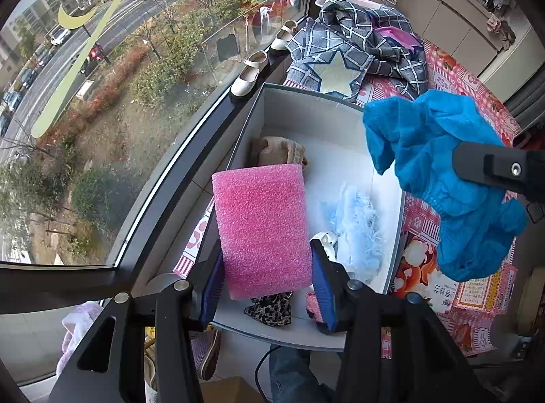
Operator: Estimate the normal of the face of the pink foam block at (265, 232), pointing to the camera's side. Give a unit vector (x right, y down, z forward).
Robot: (0.08, 0.04, -1.00)
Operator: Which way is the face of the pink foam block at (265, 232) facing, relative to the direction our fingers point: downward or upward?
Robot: up
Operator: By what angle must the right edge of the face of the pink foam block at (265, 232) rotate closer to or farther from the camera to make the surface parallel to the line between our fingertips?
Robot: turn it closer to the camera by 2 deg
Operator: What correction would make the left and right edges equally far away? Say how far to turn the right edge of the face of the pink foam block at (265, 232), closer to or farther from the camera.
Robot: turn it closer to the camera by 3 deg
